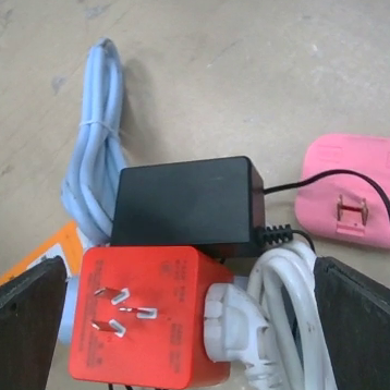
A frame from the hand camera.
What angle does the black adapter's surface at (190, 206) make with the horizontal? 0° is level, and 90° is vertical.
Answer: 11 deg.
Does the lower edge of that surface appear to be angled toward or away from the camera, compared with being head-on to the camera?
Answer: Toward the camera.
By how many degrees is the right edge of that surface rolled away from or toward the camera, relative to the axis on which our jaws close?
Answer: 20 deg toward the camera.
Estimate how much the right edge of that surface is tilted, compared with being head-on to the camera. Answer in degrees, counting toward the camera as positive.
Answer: 21
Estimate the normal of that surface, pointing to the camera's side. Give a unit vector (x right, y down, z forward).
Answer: [-0.33, -0.36, -0.87]
